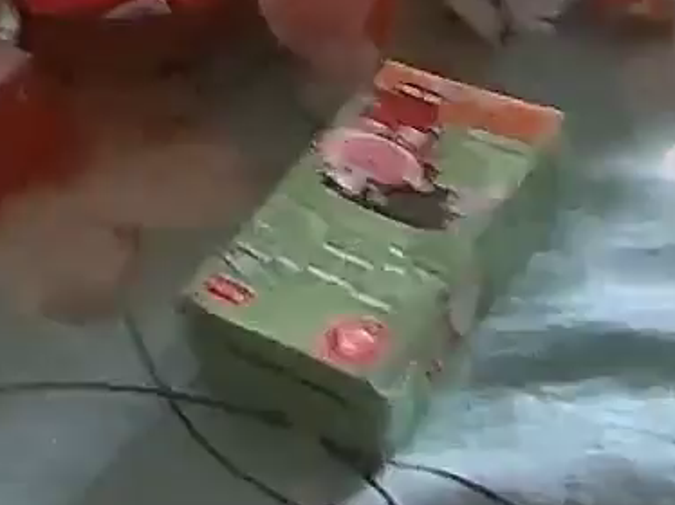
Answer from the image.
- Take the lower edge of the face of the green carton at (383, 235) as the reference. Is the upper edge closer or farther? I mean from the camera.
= farther
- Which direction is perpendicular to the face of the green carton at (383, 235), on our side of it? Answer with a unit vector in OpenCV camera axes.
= x=-0.06, y=-0.55, z=-0.83
